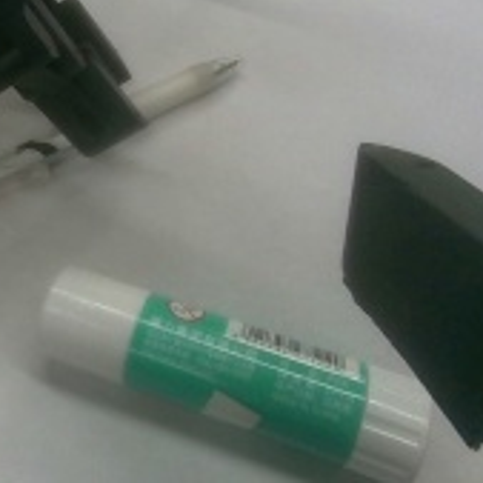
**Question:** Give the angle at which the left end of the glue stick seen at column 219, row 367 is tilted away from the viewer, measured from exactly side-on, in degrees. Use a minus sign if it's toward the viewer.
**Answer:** 2

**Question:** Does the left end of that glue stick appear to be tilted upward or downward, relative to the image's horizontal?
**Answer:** Up.

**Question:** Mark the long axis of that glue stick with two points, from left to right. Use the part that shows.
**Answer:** column 45, row 301 and column 424, row 444

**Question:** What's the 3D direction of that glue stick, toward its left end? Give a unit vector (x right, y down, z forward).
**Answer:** (-0.96, -0.29, 0.05)

